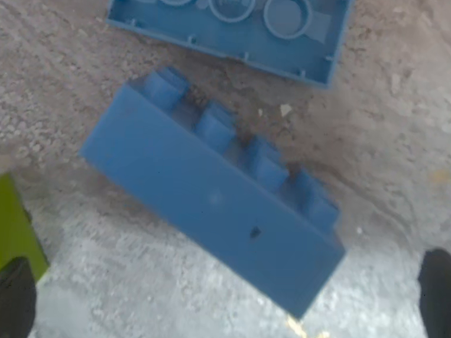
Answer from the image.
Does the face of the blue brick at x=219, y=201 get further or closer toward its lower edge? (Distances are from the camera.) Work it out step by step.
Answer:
Normal (right, down, forward): (-0.03, 0.32, -0.95)
Result: further
